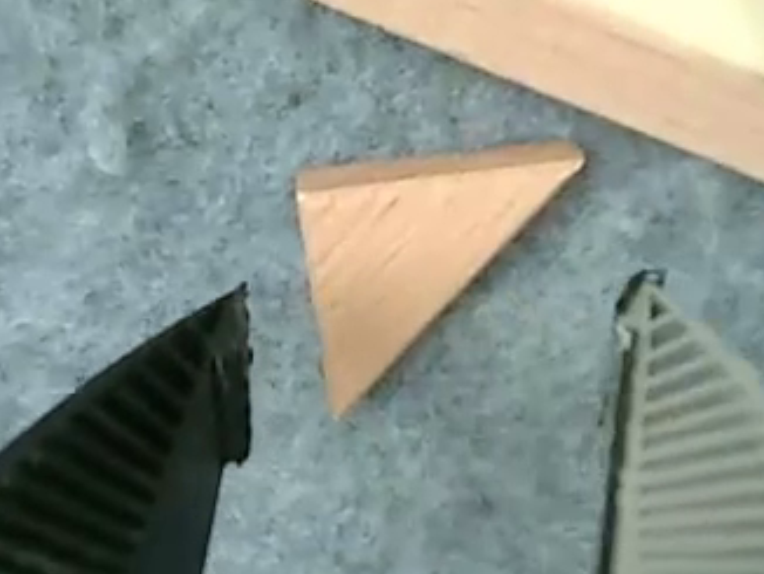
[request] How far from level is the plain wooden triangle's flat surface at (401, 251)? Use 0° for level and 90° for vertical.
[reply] 1°.
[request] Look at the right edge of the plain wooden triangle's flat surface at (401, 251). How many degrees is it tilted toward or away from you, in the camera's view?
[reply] Away from me by 3°.
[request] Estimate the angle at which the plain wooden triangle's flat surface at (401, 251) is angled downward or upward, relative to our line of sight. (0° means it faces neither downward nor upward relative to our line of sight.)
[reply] Downward by 30°.
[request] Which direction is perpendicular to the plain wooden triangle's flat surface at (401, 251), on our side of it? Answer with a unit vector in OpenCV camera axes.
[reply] x=0.02, y=0.53, z=-0.84
